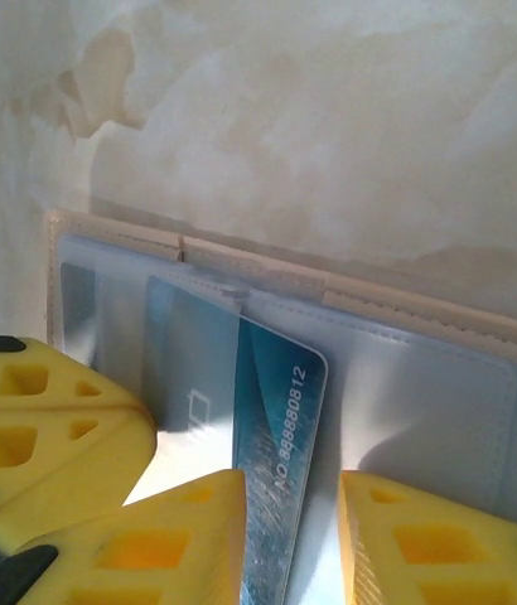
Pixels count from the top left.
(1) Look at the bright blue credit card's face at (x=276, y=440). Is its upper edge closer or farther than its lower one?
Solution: Closer.
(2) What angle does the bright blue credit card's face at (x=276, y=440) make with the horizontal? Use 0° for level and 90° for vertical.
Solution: 4 deg.
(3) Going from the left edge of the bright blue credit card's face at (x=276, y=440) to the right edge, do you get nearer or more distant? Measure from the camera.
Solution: Nearer.
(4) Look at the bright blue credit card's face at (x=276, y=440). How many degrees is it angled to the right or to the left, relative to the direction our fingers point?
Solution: Left by 36 deg.
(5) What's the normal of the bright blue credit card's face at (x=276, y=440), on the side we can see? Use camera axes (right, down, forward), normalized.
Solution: x=-0.62, y=0.15, z=-0.77
